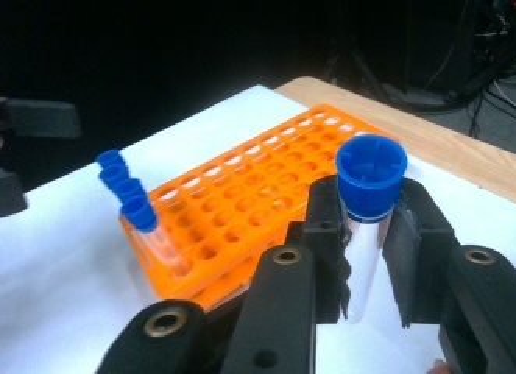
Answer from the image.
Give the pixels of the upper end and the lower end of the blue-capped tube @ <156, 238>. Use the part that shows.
<129, 200> and <183, 276>

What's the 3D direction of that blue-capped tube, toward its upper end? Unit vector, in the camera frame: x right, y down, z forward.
[-0.18, -0.68, -0.71]

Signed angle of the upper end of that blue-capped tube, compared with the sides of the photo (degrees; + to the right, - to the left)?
-35

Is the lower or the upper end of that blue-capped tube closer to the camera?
Upper

